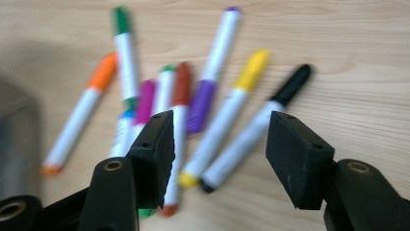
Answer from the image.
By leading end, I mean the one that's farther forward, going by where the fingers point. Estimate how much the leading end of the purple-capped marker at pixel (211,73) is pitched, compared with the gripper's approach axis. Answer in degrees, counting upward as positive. 53
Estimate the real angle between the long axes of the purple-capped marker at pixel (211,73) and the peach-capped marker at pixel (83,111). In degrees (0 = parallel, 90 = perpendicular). 7 degrees
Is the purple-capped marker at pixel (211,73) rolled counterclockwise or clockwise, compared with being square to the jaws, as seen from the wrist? CW
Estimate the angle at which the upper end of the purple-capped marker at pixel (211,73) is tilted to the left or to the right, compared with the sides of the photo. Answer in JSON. {"direction": "right", "degrees": 19}
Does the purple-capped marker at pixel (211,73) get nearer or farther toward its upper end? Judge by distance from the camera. farther
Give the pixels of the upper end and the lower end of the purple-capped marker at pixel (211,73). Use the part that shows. (234,6) and (190,132)
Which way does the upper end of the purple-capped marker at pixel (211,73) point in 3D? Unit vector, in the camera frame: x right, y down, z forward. [0.30, -0.90, 0.33]
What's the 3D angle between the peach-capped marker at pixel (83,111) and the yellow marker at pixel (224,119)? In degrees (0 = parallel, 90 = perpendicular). 10 degrees
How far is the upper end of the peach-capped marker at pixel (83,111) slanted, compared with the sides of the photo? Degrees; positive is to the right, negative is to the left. 29
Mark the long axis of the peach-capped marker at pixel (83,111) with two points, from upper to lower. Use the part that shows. (115,53) and (46,175)
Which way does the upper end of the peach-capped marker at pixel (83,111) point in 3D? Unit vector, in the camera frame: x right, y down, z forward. [0.38, -0.89, 0.24]
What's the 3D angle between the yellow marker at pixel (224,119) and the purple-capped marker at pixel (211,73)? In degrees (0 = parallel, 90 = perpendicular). 16 degrees
